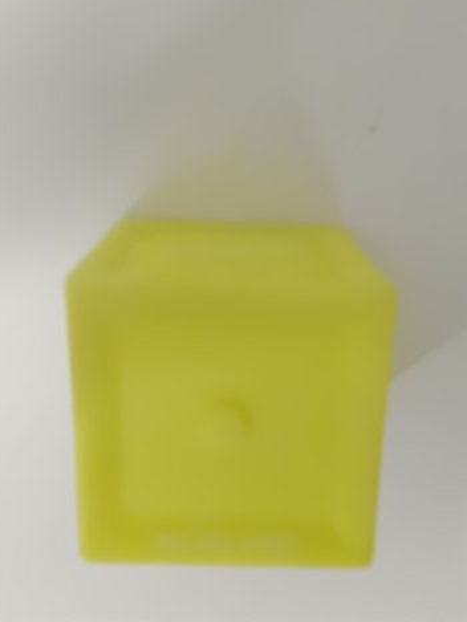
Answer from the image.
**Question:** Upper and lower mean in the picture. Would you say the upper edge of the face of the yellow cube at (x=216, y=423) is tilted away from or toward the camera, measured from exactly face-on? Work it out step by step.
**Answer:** Normal (right, down, forward): (0.03, 0.29, -0.96)
Result: Toward.

